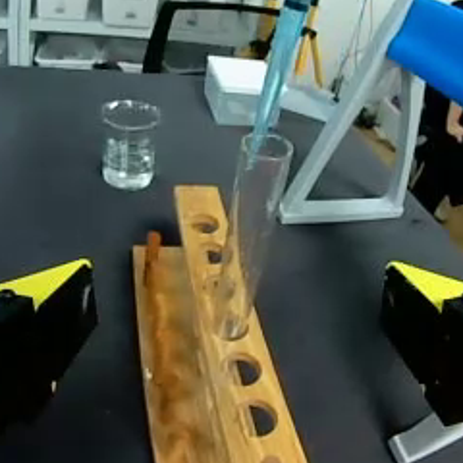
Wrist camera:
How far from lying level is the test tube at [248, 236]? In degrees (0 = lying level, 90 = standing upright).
86 deg
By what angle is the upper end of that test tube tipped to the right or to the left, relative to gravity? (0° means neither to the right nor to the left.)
left by 2 deg
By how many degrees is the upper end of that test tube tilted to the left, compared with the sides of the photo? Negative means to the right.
-13
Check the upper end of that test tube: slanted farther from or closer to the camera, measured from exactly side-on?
closer
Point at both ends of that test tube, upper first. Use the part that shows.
[271, 133] and [224, 338]
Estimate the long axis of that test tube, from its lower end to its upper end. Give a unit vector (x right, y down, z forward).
(0.13, -0.70, -0.70)
